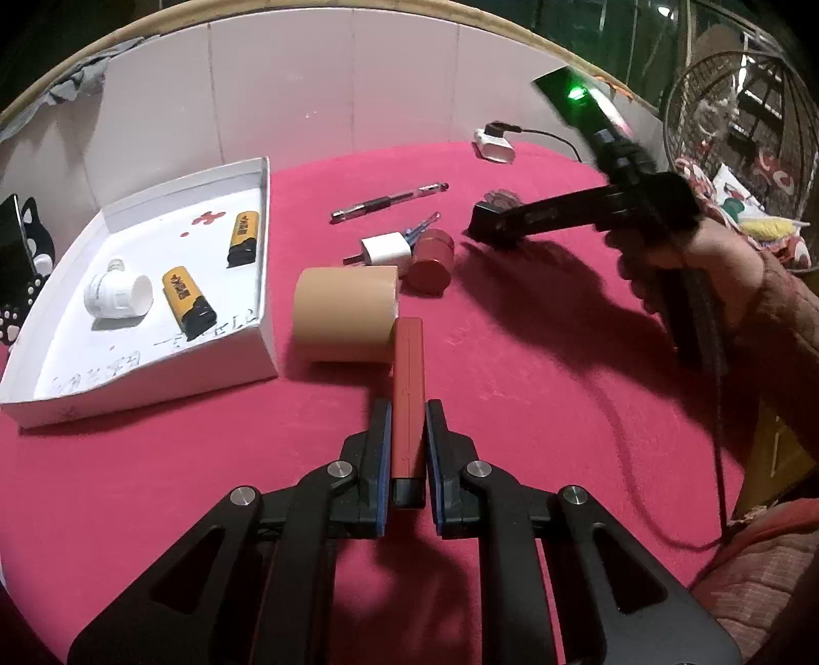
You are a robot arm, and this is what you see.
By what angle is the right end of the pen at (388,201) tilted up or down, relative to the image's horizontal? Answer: 16° up.
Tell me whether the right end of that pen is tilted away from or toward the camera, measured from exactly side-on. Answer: Away from the camera.
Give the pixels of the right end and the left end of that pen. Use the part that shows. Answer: (448,185) and (329,220)
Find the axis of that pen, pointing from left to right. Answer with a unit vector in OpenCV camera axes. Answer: [0.77, -0.45, 0.46]
